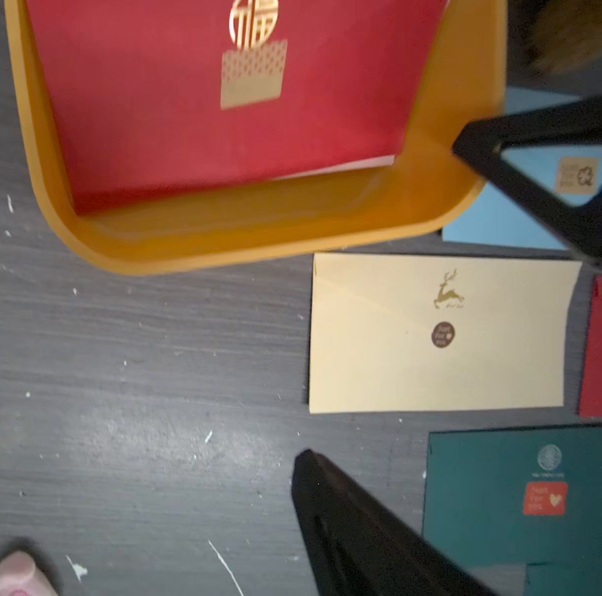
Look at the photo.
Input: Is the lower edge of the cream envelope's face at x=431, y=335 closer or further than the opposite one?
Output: further
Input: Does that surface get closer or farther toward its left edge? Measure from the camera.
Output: closer
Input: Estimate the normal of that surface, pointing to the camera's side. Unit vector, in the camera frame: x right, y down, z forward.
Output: x=0.54, y=0.09, z=-0.84
